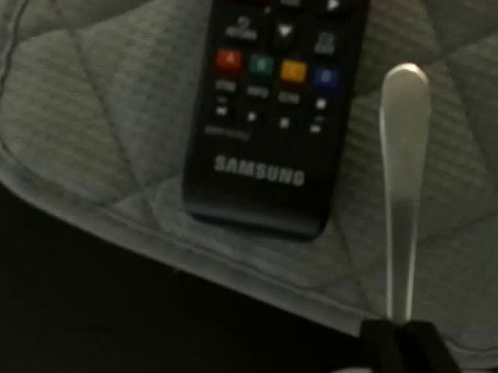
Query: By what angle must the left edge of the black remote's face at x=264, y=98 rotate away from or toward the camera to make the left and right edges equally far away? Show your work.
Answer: Normal (right, down, forward): (-0.10, -0.05, -0.99)
Result: turn it toward the camera by 4 degrees
